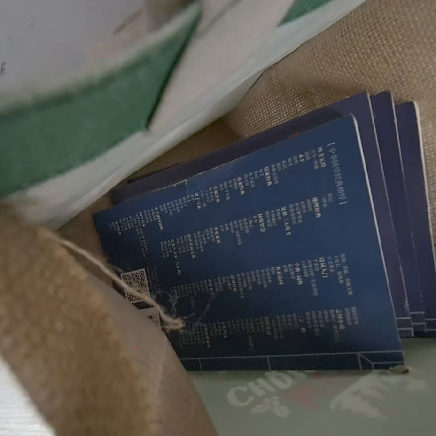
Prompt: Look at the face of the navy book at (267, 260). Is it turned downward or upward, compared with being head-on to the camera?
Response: Down

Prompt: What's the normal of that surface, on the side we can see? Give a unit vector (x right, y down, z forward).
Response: [-0.21, 0.12, -0.97]

